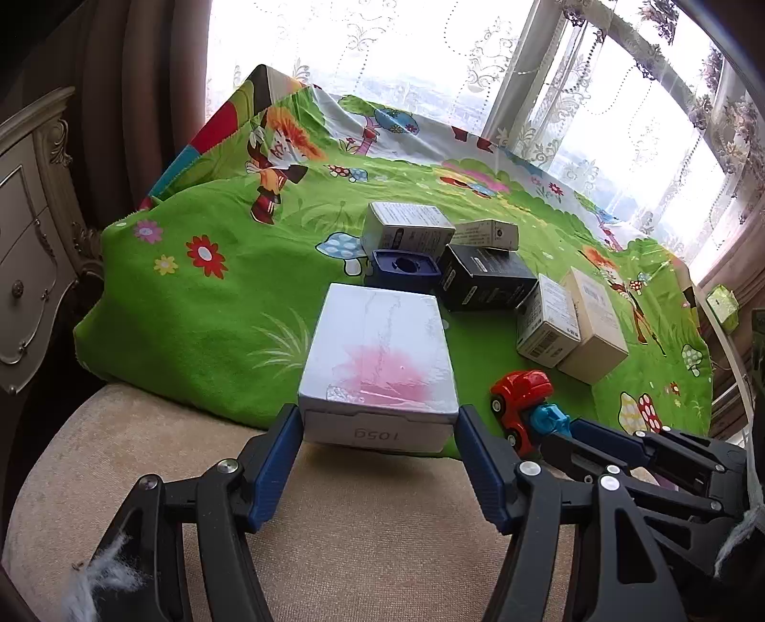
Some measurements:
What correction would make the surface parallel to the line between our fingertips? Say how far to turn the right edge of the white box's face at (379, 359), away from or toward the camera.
turn it toward the camera by 7°
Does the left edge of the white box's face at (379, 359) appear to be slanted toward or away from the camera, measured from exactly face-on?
toward
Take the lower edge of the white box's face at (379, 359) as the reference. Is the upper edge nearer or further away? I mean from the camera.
further away
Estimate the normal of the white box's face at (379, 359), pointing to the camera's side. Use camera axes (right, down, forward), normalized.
(0.14, -0.79, -0.59)
